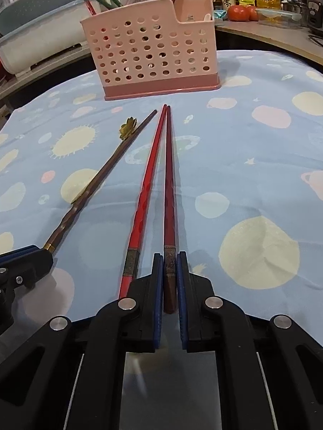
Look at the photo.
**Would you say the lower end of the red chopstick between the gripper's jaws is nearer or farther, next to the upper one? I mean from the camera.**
nearer

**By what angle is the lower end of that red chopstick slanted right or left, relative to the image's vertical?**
0°

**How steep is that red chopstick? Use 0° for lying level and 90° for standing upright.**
4°

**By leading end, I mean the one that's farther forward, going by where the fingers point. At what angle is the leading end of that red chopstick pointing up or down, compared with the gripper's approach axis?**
33° up

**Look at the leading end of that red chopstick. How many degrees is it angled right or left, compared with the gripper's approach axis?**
1° left

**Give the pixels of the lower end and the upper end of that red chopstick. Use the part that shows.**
[170, 313] and [169, 106]

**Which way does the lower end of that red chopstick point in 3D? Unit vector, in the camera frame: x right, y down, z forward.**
(-0.02, 0.77, -0.64)

